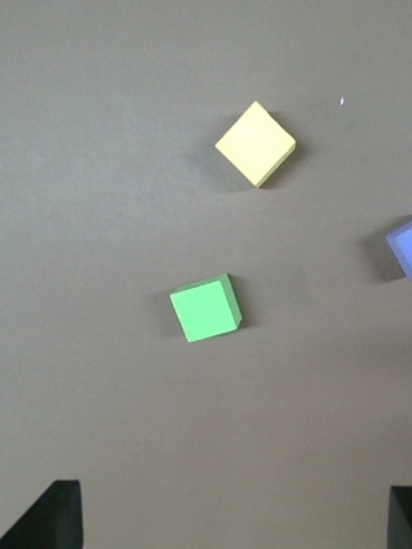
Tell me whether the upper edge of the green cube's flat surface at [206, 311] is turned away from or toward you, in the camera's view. Toward
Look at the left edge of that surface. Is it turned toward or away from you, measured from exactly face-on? Away
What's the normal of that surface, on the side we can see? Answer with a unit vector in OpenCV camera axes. x=-0.17, y=0.13, z=-0.98
